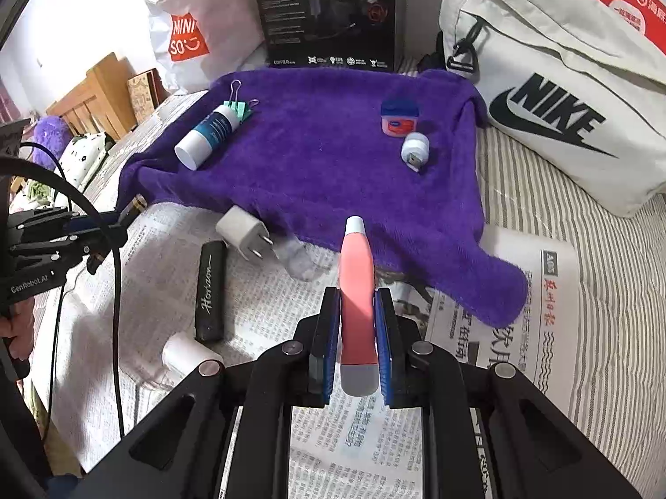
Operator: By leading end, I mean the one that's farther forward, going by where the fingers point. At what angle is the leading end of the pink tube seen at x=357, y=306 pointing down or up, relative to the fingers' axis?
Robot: 41 degrees up.
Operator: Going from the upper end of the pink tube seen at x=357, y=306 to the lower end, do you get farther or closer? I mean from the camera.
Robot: Closer.
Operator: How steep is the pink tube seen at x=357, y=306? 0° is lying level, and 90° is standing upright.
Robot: 1 degree.
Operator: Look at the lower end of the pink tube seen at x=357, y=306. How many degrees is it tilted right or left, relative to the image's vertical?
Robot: 2 degrees right.
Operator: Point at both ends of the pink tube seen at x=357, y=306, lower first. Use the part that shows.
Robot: x=361, y=396 and x=354, y=216
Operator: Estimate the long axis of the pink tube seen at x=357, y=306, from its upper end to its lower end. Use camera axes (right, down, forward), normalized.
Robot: x=-0.01, y=0.87, z=-0.49
